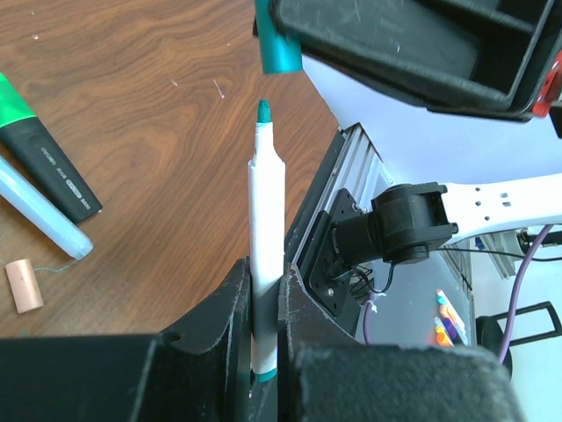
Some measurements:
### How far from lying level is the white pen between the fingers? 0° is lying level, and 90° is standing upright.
29 deg

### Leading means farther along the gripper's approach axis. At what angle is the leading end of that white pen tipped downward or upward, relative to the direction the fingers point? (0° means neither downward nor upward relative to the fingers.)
up by 59 deg

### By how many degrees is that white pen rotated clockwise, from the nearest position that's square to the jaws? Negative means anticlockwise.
2

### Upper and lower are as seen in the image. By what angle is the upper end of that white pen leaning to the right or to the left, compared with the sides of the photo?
right by 1 deg

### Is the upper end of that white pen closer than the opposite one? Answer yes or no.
yes

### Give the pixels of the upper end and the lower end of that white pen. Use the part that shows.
(268, 99) and (263, 381)

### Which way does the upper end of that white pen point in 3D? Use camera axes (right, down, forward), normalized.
(0.03, -0.96, -0.28)

